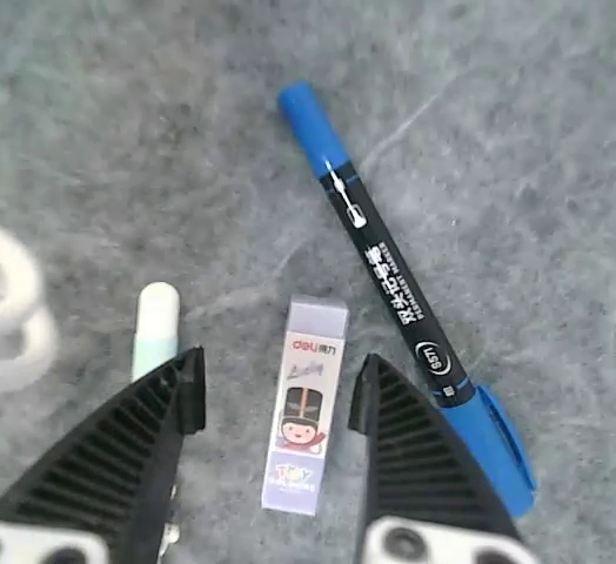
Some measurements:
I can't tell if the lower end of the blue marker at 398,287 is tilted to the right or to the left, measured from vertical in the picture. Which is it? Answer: Right.
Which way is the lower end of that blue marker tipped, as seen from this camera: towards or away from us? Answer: Away.
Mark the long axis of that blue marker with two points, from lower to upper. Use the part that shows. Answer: 526,513 and 286,87
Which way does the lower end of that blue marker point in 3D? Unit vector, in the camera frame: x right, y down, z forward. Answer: (0.49, 0.86, 0.11)
